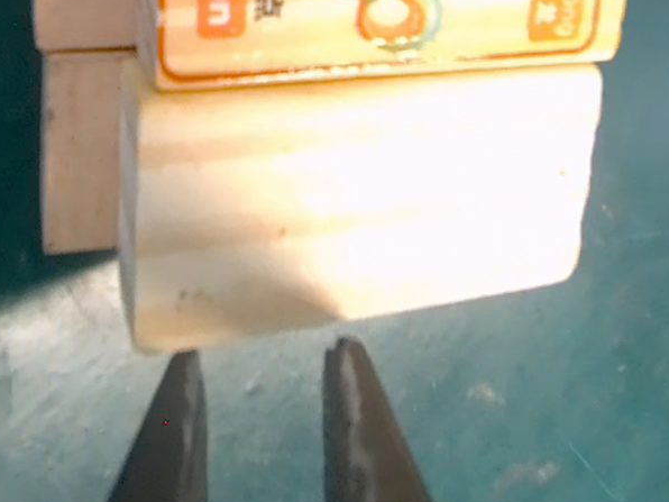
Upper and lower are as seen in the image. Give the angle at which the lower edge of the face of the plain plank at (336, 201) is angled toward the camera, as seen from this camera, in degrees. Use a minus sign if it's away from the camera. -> -29
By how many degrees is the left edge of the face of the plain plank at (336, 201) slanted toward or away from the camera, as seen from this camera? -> 25 degrees toward
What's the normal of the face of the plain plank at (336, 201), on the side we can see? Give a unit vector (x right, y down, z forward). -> [0.37, 0.50, -0.78]
